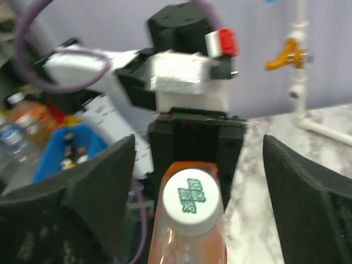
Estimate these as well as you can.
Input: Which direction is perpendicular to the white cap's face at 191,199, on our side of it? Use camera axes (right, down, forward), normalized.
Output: [-0.06, -0.53, -0.85]
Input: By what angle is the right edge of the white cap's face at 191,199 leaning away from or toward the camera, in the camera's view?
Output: 1° toward
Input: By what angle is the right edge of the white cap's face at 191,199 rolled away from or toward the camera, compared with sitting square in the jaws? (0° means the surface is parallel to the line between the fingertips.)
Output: 4° away
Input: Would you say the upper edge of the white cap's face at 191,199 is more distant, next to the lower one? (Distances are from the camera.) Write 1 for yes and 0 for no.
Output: 1
